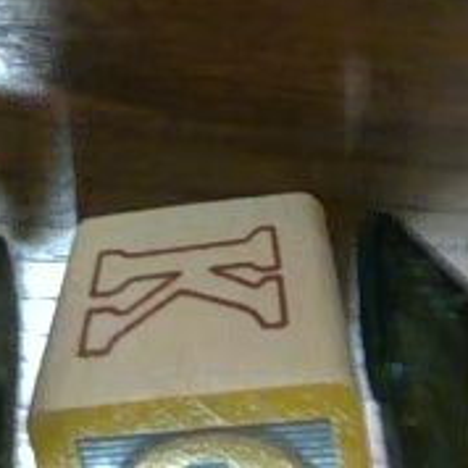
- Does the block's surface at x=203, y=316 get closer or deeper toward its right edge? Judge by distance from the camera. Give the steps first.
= Normal (right, down, forward): x=-0.09, y=-0.80, z=-0.59
Result: Closer
